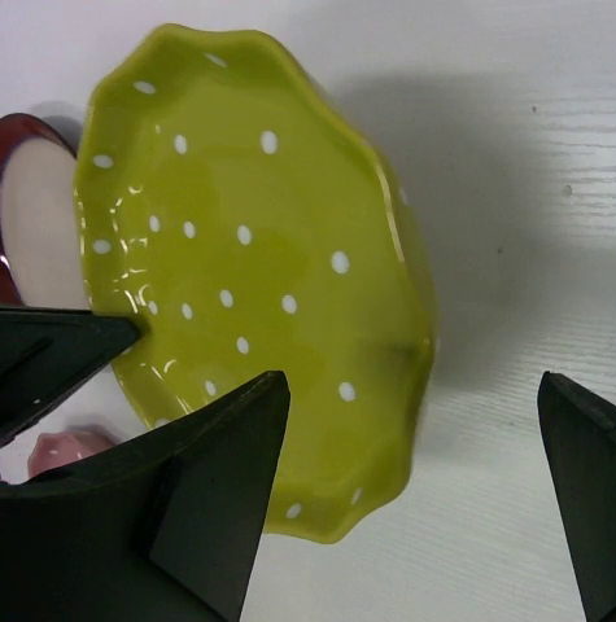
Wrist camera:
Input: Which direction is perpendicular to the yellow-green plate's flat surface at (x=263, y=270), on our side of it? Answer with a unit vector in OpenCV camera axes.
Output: [-0.69, 0.26, -0.68]
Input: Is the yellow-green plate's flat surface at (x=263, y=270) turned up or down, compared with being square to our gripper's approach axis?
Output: up
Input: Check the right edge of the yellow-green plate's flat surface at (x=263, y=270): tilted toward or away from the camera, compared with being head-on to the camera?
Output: toward
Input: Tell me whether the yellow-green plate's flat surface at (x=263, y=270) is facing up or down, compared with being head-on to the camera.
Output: down
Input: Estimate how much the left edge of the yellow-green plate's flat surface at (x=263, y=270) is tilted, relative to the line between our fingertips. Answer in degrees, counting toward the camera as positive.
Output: -32
